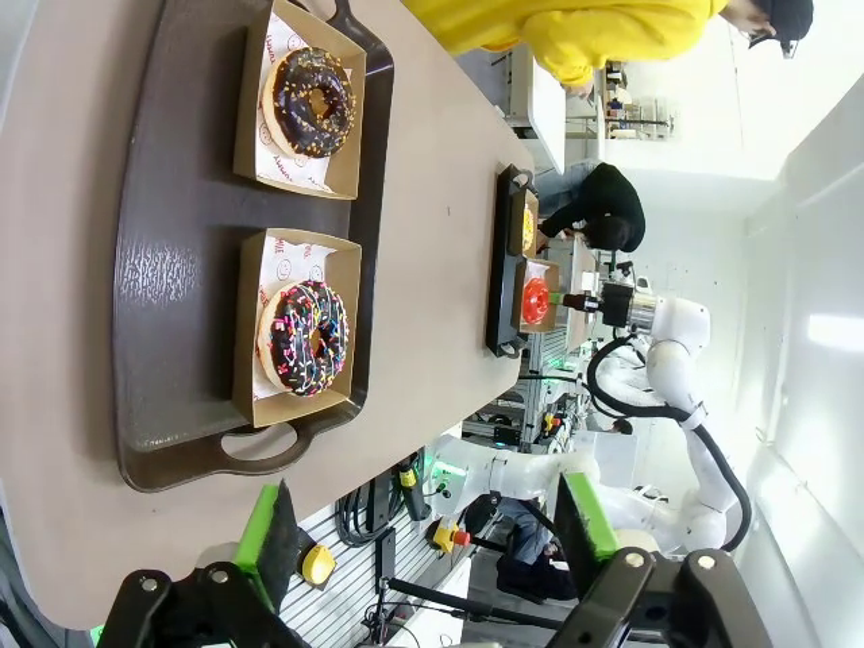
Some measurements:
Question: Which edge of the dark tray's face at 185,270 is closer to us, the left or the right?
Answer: the left edge

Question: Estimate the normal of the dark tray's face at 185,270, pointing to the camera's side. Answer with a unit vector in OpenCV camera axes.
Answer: (0.91, 0.10, -0.41)

